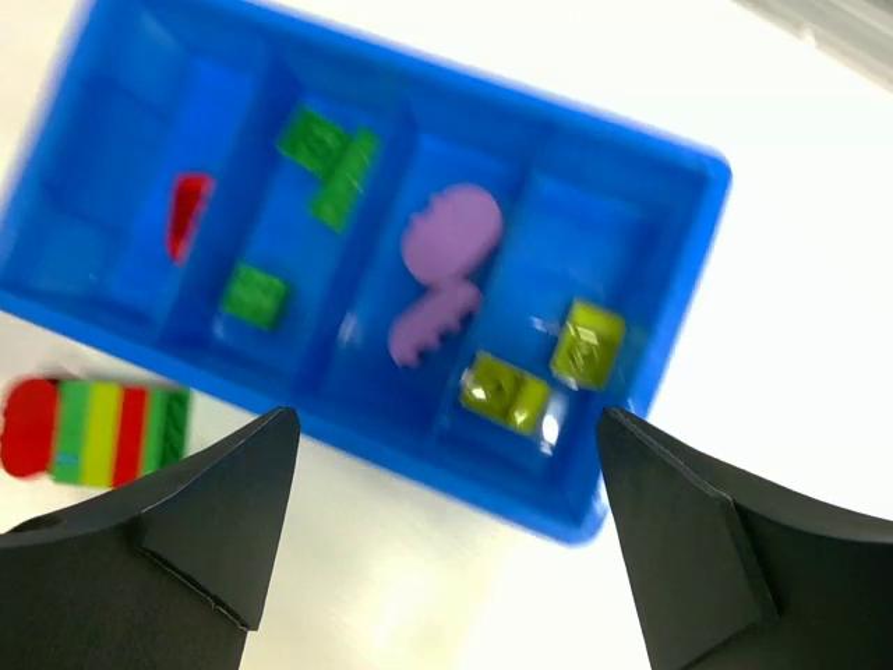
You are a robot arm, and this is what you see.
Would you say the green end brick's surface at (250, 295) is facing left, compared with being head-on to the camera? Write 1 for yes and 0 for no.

1

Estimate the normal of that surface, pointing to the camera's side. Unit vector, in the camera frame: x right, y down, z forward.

x=-0.08, y=-0.05, z=-1.00

